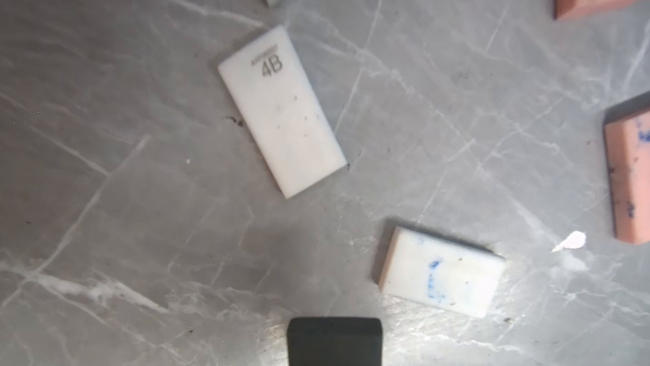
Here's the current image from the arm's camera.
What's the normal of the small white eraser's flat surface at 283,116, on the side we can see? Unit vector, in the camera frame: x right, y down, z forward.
(-0.01, 0.03, -1.00)
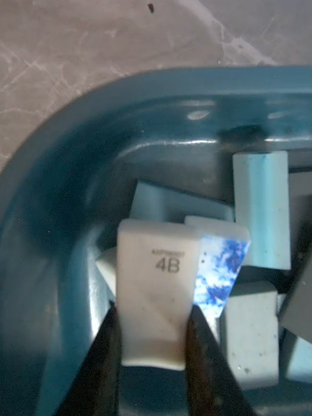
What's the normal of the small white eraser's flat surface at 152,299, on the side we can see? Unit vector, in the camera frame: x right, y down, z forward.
(-0.03, 0.33, -0.94)
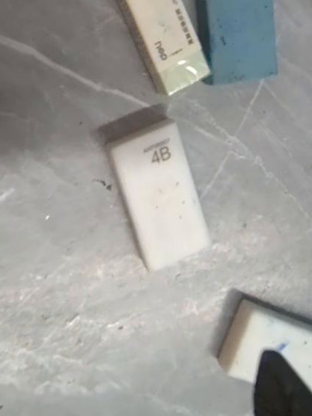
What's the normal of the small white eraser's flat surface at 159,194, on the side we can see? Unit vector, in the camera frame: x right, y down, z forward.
(0.28, 0.30, -0.91)
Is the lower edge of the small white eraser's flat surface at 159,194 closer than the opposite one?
no
